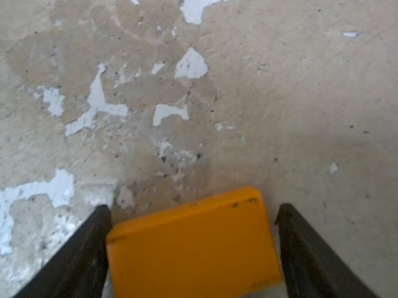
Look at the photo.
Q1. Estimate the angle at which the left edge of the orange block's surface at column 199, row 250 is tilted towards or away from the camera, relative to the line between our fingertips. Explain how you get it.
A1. Normal (right, down, forward): (0.07, 0.01, -1.00)
Line between the fingertips: (1.00, -0.01, 0.03)
Result: 2° towards

